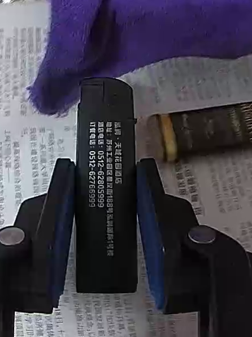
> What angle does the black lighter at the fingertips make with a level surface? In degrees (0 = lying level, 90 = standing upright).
4°
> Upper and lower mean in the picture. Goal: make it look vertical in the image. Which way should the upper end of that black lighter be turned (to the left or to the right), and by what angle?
0°
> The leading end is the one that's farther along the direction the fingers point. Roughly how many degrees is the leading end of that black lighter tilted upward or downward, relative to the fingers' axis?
48° up
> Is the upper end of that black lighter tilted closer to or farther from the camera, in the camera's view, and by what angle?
11° farther
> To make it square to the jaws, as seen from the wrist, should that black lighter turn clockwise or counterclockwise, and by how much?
0°
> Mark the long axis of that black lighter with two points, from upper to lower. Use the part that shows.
(105, 78) and (104, 293)
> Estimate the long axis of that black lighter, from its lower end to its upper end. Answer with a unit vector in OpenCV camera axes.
[-0.02, -0.98, 0.22]
